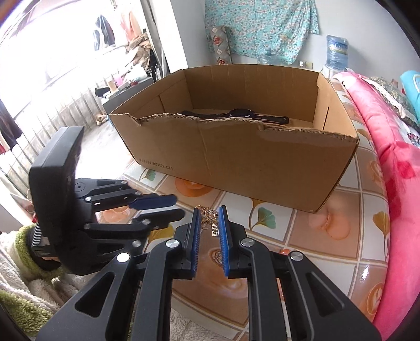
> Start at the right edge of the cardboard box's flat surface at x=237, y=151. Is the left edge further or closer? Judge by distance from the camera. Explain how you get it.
Normal (right, down, forward): (-0.41, 0.73, -0.54)
Result: further
